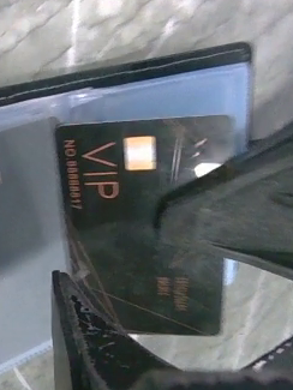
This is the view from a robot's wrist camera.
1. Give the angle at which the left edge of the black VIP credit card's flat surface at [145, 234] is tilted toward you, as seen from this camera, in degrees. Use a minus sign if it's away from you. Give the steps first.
Normal (right, down, forward): (0.20, 0.38, -0.90)
Result: 13
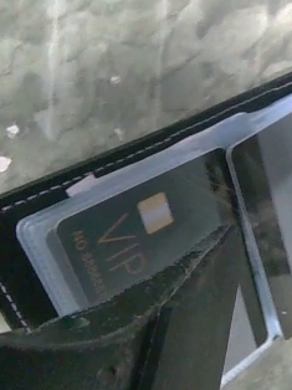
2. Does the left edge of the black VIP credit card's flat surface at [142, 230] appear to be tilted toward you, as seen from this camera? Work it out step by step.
Normal (right, down, forward): (0.42, 0.28, -0.86)
Result: yes
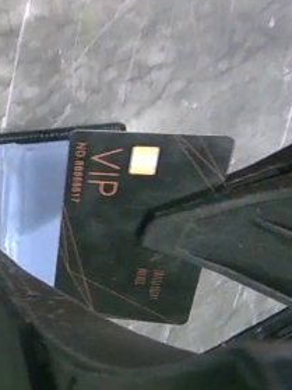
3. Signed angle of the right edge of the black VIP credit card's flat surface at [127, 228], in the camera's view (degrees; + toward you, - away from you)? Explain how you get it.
Normal (right, down, forward): (0.22, 0.46, -0.86)
Result: -13
